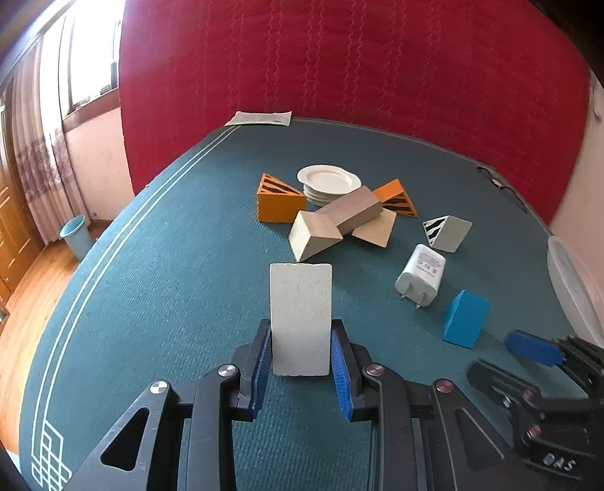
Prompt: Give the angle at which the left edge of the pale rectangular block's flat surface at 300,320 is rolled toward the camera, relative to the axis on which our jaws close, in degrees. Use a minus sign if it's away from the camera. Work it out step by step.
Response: Normal (right, down, forward): [-0.01, -0.05, -1.00]
Line between the fingertips: [1.00, 0.01, 0.01]
Result: -1

